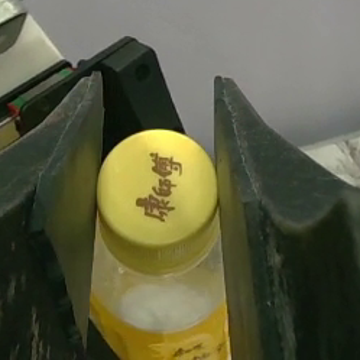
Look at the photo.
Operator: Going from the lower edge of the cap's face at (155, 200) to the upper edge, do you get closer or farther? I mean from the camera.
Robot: farther
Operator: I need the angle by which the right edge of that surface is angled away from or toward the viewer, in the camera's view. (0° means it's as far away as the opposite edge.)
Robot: 2° toward the viewer
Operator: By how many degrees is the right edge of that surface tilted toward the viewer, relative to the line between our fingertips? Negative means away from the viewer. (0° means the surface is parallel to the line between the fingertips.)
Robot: -1
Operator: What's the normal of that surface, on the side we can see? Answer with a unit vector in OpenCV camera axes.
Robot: (0.00, -0.38, -0.93)
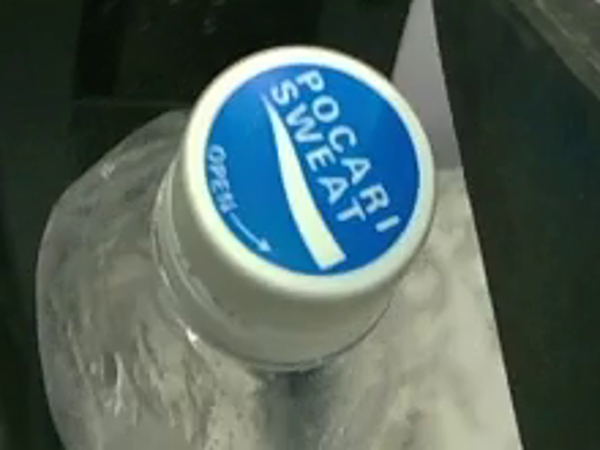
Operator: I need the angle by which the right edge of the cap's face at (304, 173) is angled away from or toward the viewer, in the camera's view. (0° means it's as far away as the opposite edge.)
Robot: 11° away from the viewer
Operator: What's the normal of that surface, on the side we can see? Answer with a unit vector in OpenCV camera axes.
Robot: (0.18, -0.24, -0.95)
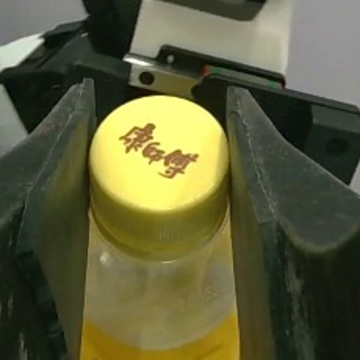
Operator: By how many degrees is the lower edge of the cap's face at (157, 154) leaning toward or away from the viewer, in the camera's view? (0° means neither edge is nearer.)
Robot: 38° toward the viewer
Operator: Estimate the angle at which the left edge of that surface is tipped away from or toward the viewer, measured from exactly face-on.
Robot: 0°
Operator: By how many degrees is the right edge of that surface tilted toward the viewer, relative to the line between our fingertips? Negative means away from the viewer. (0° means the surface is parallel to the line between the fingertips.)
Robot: -4
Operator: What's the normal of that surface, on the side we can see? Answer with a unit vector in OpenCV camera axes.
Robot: (0.03, -0.59, -0.81)
